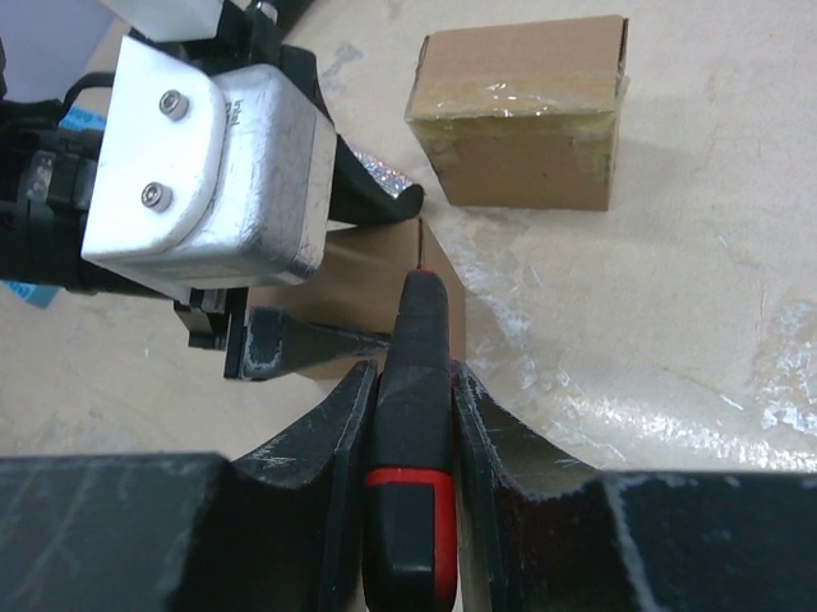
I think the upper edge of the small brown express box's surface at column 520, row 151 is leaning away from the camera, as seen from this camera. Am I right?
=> no
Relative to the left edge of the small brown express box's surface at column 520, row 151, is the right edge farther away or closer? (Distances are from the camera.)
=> closer
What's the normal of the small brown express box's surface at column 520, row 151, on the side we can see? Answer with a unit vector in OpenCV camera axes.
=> x=-0.19, y=0.95, z=-0.26
